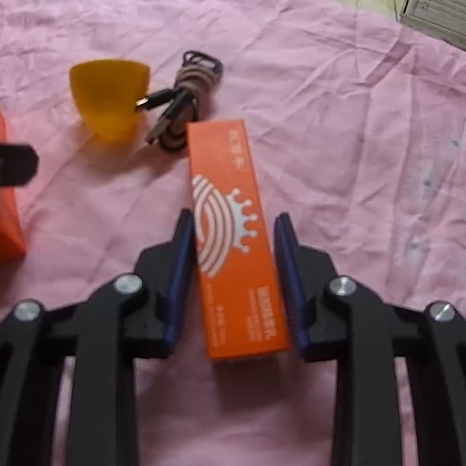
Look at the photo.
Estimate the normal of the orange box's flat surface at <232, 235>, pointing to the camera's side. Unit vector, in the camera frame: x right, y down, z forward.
[-0.05, -0.38, -0.92]

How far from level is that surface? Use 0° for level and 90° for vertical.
4 degrees

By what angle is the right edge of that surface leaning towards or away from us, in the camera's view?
3 degrees towards

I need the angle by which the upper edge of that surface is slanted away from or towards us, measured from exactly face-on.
22 degrees away

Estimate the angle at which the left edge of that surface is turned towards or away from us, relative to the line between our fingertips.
3 degrees away

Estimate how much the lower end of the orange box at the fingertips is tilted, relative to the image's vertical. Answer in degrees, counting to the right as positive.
8

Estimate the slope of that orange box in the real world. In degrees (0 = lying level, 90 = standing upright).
1 degree

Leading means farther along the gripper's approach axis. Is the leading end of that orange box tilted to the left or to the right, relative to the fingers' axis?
left

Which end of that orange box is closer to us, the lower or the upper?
lower

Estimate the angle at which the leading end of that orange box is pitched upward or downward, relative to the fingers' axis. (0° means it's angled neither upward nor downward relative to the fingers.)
37 degrees up

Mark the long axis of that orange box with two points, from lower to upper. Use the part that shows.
<249, 356> and <214, 119>

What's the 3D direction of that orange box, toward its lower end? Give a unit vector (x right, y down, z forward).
[0.13, 0.91, -0.38]

